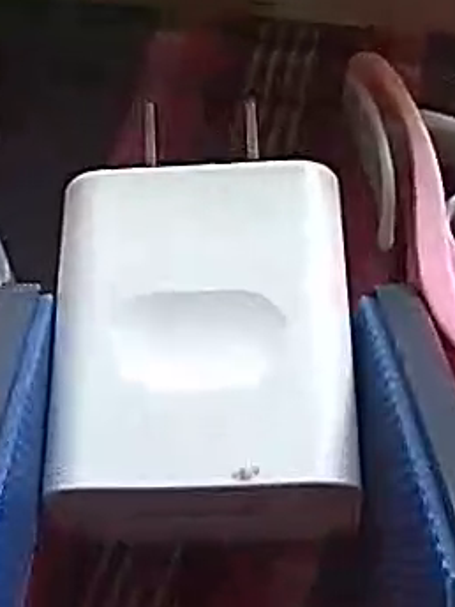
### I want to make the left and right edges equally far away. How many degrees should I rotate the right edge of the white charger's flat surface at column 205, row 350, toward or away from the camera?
Turn it away from the camera by 4 degrees

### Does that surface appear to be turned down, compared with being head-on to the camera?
No

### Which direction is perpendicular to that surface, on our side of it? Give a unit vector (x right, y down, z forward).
[-0.05, -0.49, -0.87]

